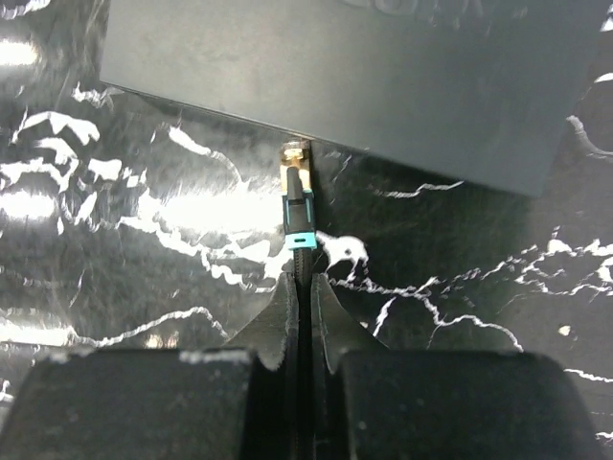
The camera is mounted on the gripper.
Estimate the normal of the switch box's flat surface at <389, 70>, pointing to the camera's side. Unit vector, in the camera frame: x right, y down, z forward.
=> x=-0.09, y=0.16, z=-0.98
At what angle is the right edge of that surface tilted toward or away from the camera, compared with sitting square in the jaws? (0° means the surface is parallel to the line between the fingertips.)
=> 5 deg toward
